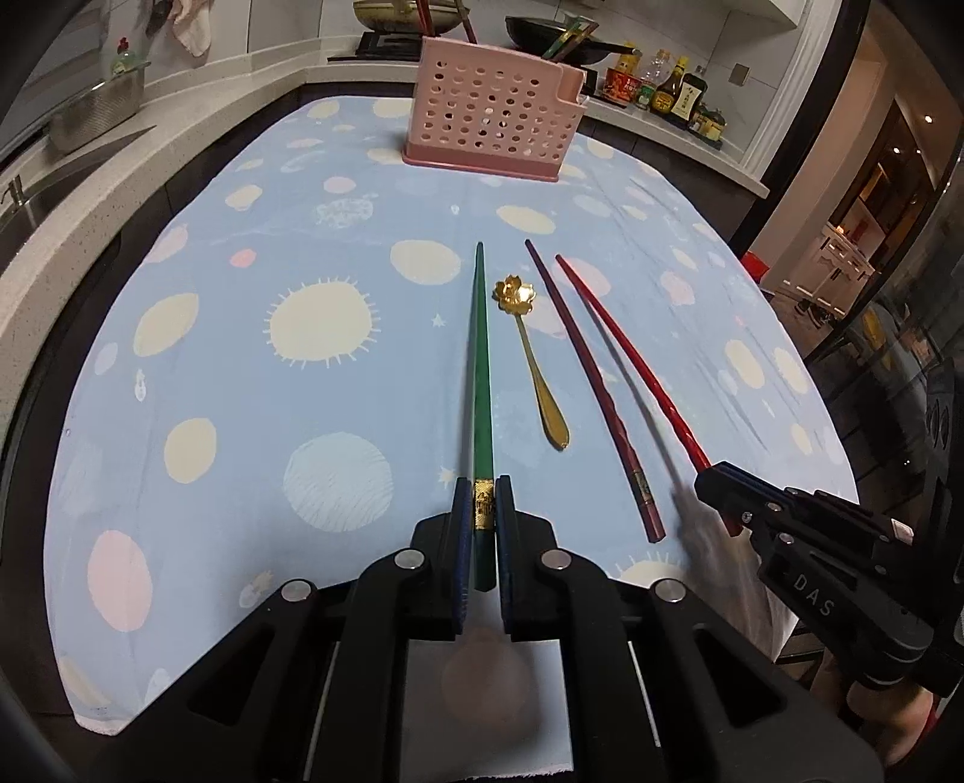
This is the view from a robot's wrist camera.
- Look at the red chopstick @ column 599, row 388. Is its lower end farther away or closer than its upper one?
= Closer
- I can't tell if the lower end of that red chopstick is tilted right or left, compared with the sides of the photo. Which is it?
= Right
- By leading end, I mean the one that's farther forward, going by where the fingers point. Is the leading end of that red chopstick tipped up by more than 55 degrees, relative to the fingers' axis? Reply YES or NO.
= NO
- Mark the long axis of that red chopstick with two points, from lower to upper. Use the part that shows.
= column 659, row 541 and column 526, row 240
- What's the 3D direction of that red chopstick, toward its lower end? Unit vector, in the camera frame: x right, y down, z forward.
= x=0.22, y=0.83, z=-0.52
